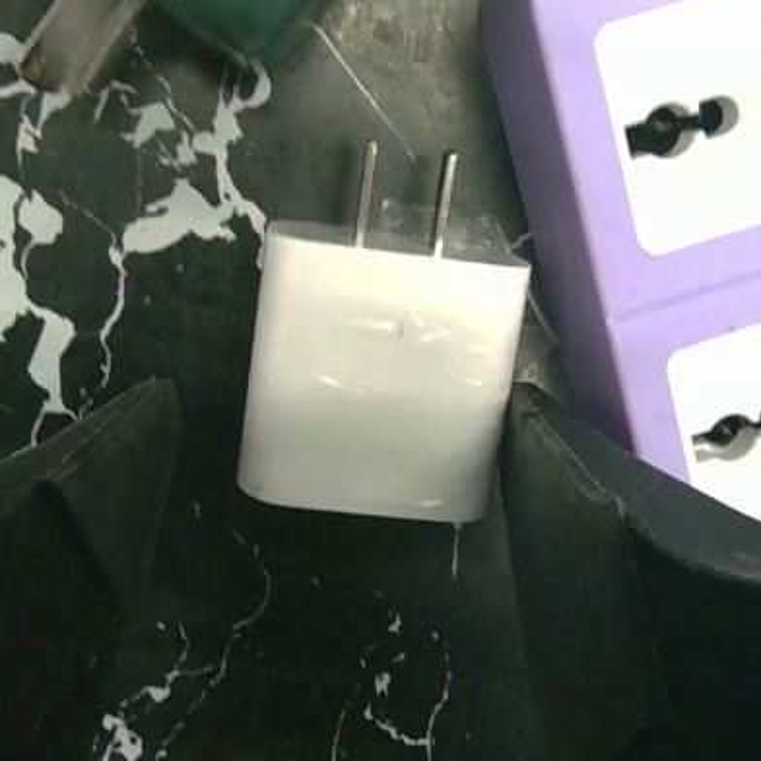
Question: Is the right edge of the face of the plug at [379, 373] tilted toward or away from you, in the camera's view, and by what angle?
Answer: 3 deg away from me

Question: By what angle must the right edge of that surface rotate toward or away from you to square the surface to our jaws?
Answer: turn it 2 deg toward me

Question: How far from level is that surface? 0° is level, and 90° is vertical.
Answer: 4 deg

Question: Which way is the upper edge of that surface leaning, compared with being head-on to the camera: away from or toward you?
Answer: toward me

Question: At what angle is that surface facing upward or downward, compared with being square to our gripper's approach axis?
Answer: 35 deg upward

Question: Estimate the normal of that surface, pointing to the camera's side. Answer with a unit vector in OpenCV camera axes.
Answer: [0.05, 0.34, -0.94]

